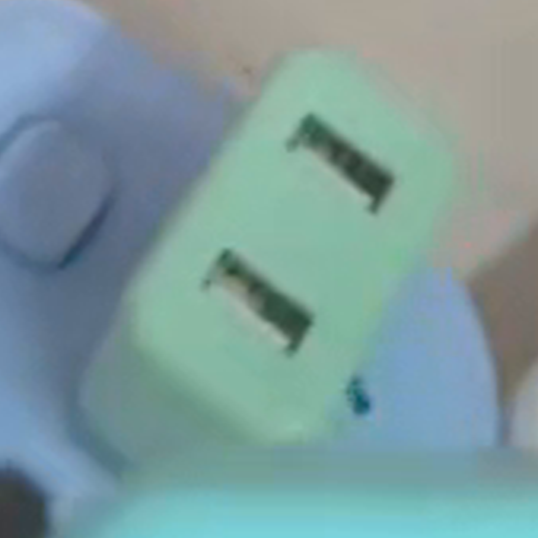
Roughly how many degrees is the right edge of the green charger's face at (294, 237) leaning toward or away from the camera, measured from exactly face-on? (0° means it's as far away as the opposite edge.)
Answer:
Away by 13°.
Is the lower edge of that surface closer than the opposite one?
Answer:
Yes.
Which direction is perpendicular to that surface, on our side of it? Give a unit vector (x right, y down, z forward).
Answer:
(0.21, -0.29, -0.93)
